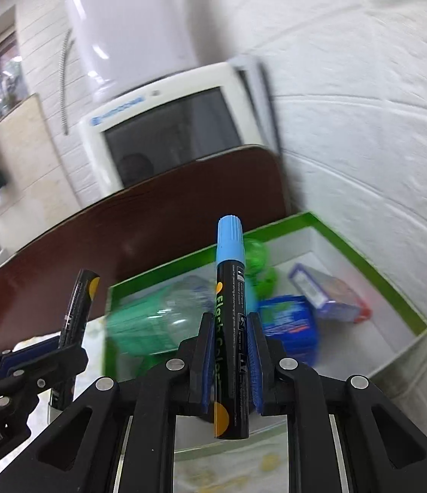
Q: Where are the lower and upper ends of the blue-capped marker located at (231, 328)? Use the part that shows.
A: (231, 439) and (232, 215)
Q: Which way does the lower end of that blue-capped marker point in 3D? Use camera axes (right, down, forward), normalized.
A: x=-0.05, y=0.77, z=-0.64
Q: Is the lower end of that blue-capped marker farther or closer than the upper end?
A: closer
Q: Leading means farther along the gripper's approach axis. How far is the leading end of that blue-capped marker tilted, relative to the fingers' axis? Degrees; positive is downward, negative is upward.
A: -38
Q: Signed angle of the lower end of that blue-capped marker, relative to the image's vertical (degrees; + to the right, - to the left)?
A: 0
